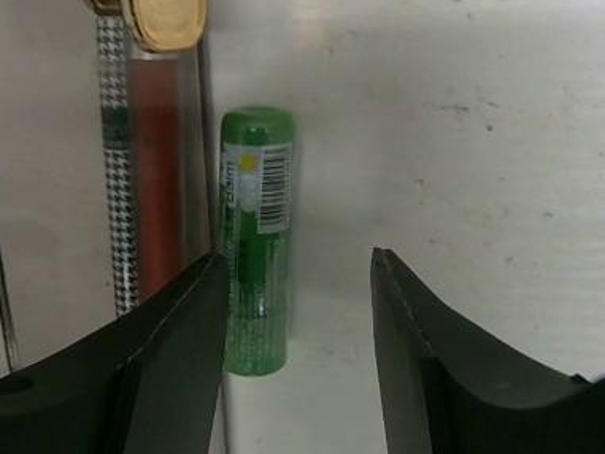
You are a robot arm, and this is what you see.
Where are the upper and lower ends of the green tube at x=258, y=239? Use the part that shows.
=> x=255, y=107 and x=262, y=375
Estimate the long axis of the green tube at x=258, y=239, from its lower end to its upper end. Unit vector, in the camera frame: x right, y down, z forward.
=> x=0.00, y=-0.94, z=-0.34
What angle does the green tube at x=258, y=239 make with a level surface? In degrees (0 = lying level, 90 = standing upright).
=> 1 degree.
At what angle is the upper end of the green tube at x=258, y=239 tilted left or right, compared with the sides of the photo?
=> 1 degree left.
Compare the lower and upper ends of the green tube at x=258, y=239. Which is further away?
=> Lower.
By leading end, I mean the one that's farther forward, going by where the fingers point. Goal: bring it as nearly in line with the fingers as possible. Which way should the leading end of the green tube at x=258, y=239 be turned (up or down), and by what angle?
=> Turn it 56 degrees down.
